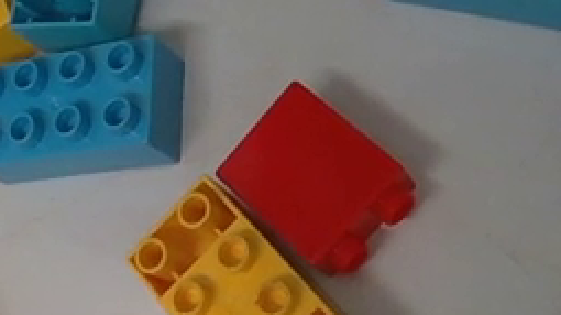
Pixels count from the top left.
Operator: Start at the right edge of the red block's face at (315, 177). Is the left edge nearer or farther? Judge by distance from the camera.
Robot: farther
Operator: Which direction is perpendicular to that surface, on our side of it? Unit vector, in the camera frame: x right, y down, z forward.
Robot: x=-0.33, y=-0.31, z=-0.89
